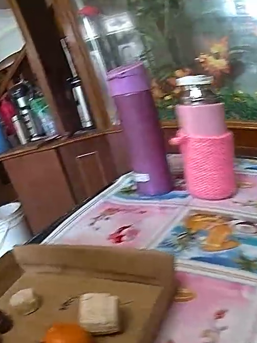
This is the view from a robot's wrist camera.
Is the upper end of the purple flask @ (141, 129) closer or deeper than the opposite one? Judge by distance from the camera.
closer
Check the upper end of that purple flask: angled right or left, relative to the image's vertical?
left
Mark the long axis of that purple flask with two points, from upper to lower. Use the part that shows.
(123, 64) and (156, 195)
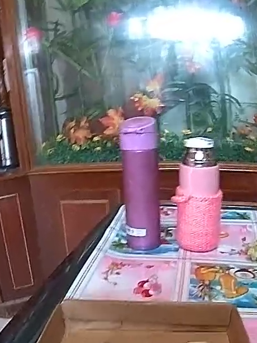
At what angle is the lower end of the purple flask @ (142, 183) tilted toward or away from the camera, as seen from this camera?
away from the camera by 13°
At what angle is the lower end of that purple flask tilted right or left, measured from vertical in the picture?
right by 3°
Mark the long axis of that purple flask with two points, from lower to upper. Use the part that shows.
(144, 250) and (137, 117)
